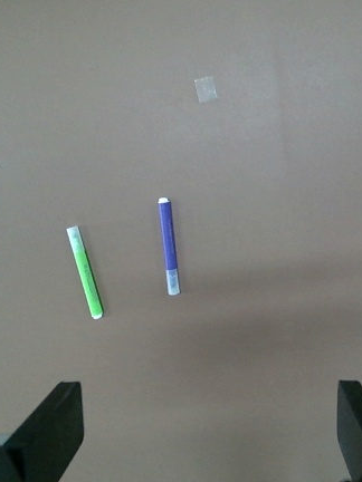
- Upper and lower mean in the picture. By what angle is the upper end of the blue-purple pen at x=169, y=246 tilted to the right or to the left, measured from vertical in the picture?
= 6 degrees left.
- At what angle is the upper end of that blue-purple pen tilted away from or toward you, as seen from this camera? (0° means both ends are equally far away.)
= 9 degrees toward.
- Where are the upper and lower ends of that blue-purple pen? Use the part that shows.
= x=164, y=197 and x=174, y=295
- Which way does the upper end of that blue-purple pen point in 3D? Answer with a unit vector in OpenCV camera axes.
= (-0.10, -0.99, -0.14)
